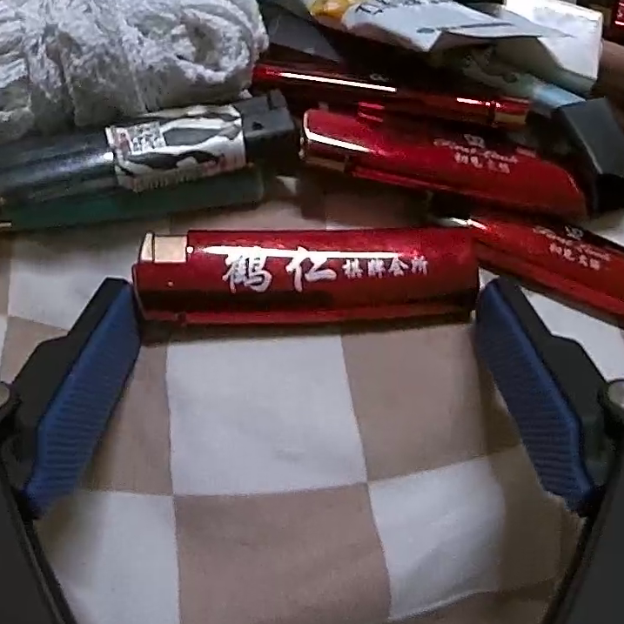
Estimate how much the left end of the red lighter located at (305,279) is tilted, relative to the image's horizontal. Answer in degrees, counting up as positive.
-2
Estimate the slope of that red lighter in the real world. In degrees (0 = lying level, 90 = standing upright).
0°
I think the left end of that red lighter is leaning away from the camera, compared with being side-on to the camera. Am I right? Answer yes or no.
No
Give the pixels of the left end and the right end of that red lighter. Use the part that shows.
(132,281) and (478,268)
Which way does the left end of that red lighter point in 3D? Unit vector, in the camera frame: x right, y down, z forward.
(-0.98, 0.05, -0.18)
